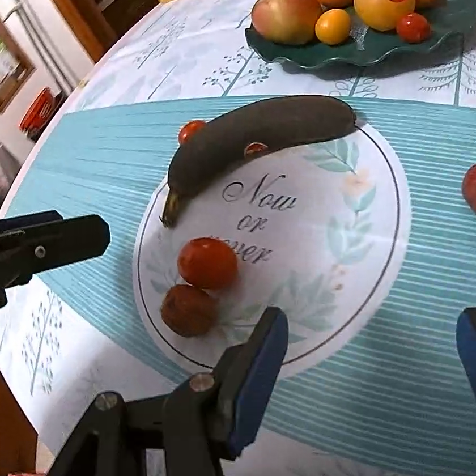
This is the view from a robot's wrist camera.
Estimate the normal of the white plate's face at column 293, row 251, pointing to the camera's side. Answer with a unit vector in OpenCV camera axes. [-0.47, -0.44, -0.76]
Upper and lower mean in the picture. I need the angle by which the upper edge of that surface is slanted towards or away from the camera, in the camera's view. 26° away from the camera.
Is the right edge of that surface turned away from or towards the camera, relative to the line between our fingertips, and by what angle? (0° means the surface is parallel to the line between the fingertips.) 9° towards the camera.
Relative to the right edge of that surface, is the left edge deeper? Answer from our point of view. Yes.
